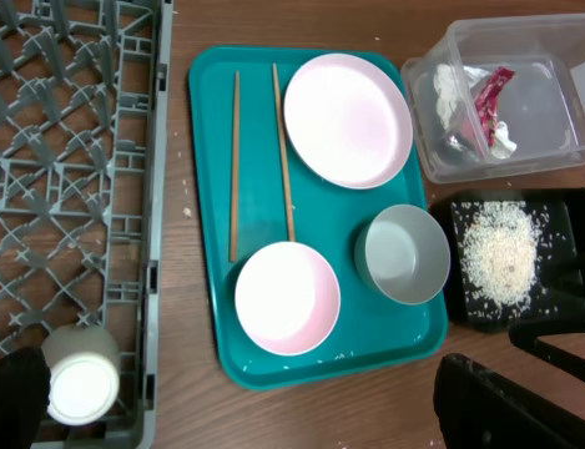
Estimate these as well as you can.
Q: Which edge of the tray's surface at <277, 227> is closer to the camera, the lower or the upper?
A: the lower edge
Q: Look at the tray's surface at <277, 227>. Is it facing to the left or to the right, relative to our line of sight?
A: to the right
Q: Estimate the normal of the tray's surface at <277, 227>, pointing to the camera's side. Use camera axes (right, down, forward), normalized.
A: x=0.38, y=-0.17, z=-0.91
